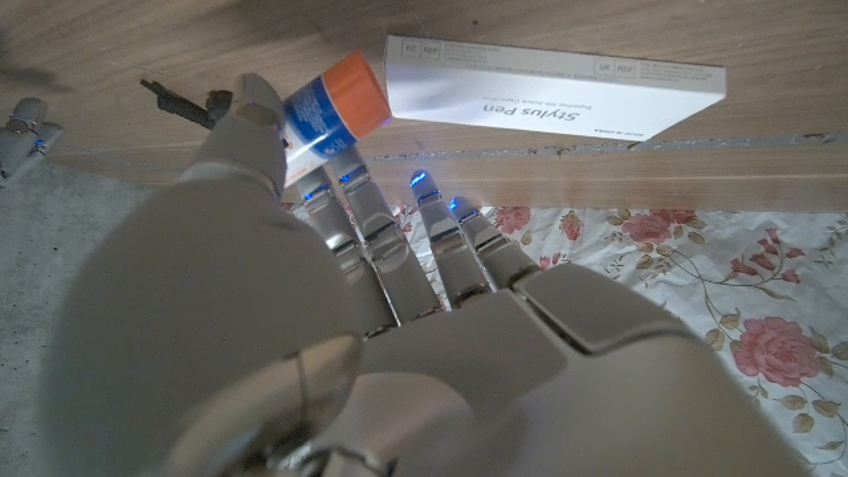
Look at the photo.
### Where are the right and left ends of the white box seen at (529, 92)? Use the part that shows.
(718, 110) and (385, 77)

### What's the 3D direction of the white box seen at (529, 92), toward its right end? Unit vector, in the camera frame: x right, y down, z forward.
x=1.00, y=0.09, z=0.02

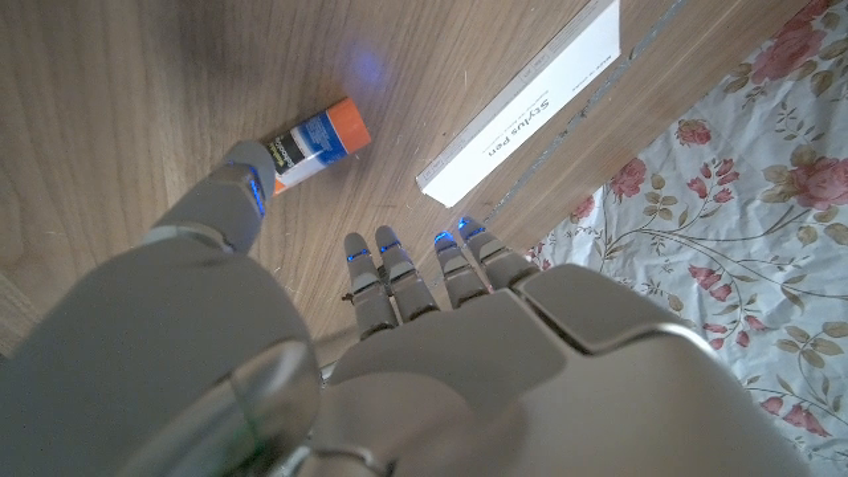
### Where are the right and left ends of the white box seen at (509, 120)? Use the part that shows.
(624, 10) and (427, 197)

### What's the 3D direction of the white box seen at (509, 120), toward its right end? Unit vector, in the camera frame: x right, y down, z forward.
x=0.73, y=-0.59, z=-0.35

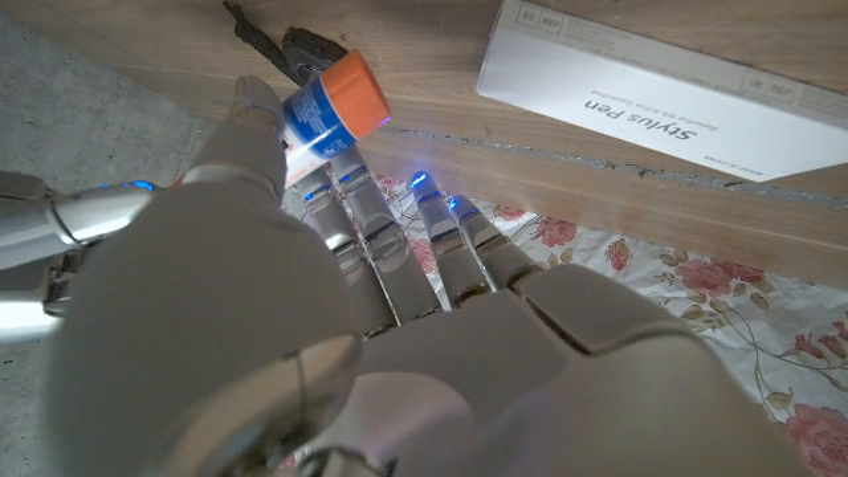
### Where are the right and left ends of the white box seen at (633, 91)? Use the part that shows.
(843, 164) and (490, 41)

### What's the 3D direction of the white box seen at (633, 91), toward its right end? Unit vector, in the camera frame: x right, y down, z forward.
x=0.95, y=0.32, z=0.00

